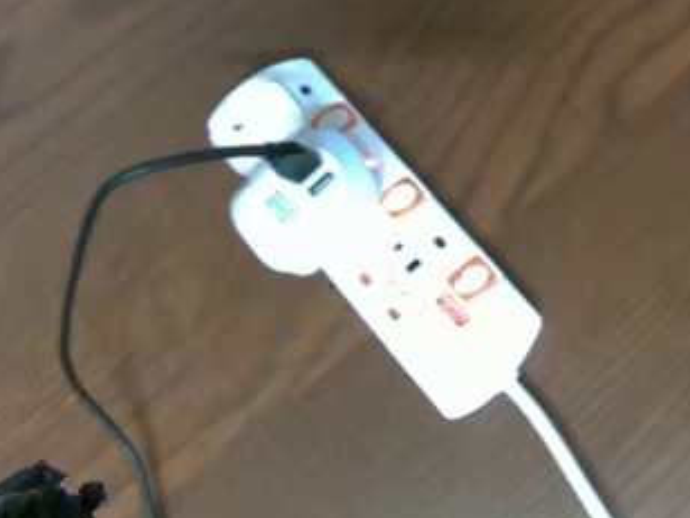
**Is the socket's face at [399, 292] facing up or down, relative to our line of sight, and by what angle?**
up by 1°

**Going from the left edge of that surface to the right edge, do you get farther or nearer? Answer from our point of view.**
nearer

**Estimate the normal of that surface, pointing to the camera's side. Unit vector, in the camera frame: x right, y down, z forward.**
[-0.31, -0.06, -0.95]

